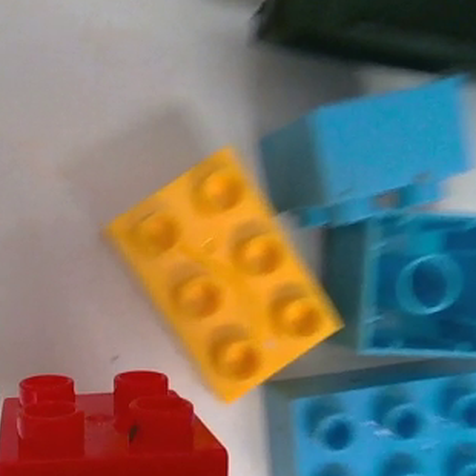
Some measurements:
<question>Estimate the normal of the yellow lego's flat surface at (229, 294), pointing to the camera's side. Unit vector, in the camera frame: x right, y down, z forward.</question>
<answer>x=0.31, y=-0.03, z=-0.95</answer>
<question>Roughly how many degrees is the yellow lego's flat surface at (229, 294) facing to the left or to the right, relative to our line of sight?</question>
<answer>To the right by 17°</answer>
